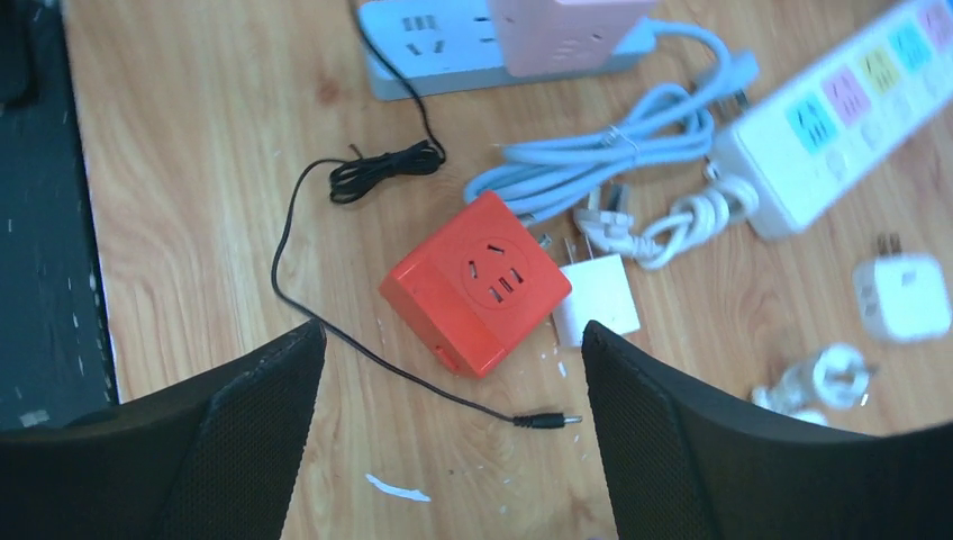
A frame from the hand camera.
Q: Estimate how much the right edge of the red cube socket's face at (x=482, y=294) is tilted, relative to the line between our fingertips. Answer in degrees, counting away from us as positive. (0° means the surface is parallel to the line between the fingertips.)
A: 12
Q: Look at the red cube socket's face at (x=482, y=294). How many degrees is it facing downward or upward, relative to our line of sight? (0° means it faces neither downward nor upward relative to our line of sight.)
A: 8° up
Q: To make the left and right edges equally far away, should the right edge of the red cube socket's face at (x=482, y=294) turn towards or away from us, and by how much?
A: Turn it 13° towards us
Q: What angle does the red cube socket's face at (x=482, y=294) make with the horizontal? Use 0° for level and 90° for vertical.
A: 4°
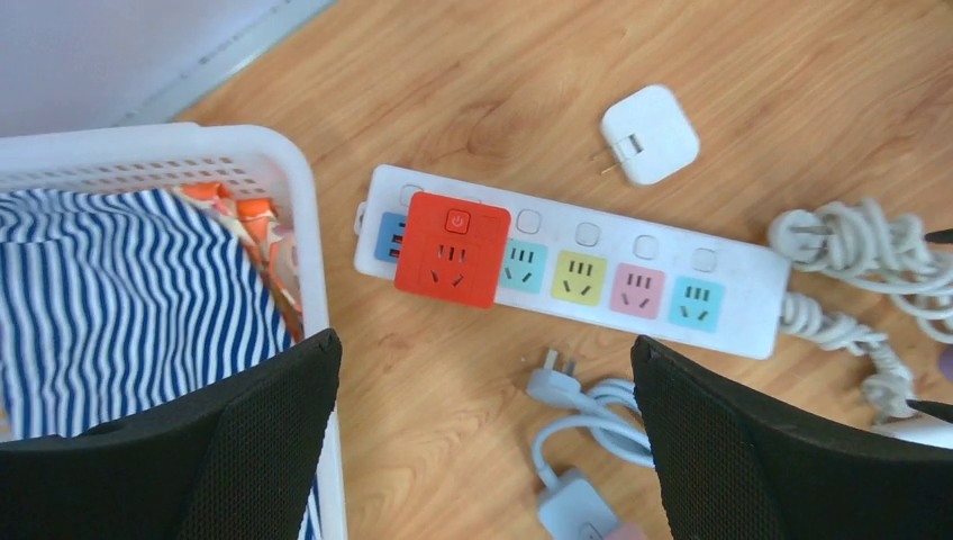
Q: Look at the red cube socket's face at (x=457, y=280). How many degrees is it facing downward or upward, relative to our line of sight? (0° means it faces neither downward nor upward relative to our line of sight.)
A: 3° down
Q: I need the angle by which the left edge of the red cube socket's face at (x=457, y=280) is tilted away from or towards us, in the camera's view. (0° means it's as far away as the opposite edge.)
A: 5° away
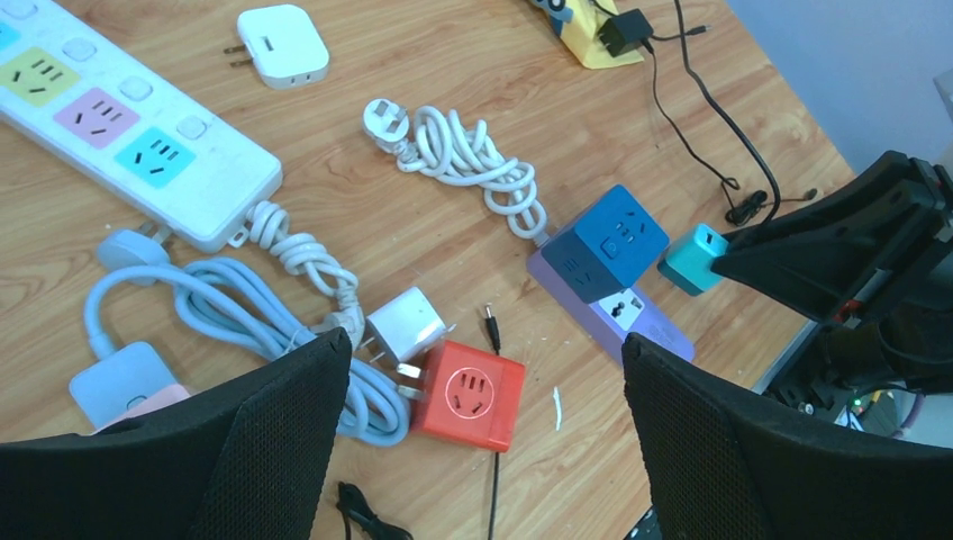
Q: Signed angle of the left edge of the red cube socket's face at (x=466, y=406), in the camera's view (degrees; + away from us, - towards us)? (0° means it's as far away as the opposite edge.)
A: -17
